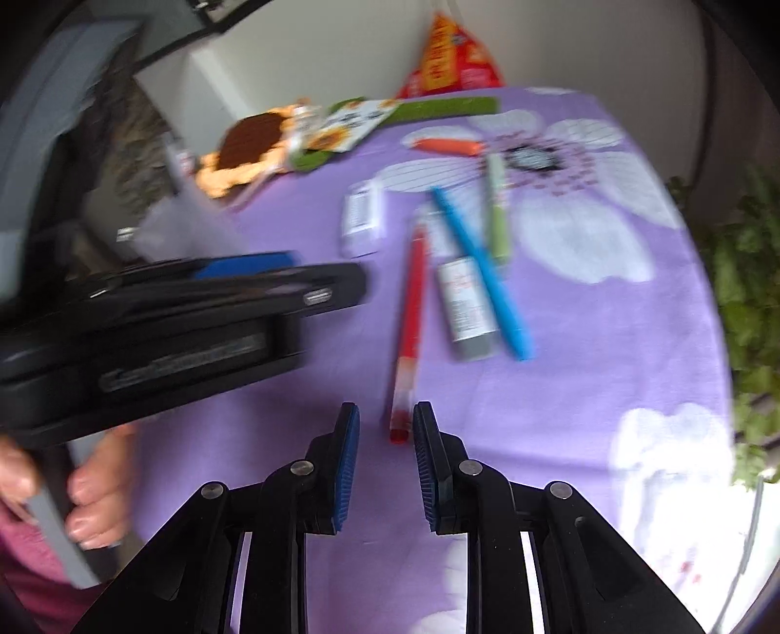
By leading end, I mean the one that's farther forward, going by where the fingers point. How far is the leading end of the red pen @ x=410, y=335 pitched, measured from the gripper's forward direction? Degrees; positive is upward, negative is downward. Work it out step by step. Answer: Ends: upper x=421, y=225; lower x=396, y=444
Axis, lower to upper (right, down, forward): [0.13, -0.87, 0.48]
Fingers: [-0.01, -0.20, 0.98]
Result: 49
